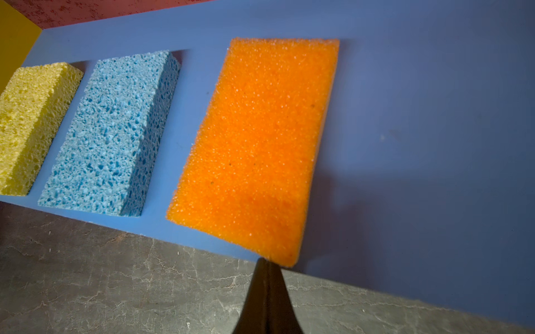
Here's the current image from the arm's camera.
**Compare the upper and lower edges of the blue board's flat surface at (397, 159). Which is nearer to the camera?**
lower

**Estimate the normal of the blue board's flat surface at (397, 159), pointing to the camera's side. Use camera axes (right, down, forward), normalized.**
[-0.22, -0.29, -0.93]

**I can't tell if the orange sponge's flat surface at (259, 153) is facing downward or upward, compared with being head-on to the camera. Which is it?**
up

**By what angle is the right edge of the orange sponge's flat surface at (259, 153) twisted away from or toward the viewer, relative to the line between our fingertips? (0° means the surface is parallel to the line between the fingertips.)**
toward by 12°

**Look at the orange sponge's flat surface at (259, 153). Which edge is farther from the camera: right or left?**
left

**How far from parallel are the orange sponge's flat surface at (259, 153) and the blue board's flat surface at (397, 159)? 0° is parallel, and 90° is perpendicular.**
2°

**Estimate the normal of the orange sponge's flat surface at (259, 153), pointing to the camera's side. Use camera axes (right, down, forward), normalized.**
[-0.19, -0.29, -0.94]

